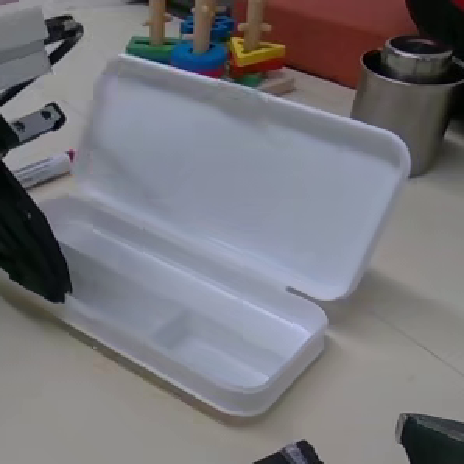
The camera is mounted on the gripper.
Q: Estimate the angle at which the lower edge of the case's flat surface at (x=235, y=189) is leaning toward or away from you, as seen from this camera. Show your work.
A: Normal (right, down, forward): (-0.46, -0.01, -0.89)
Result: 4° toward me.
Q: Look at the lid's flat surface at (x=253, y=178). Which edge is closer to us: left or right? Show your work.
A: Normal (right, down, forward): (-0.46, -0.01, -0.89)
Result: The right edge.
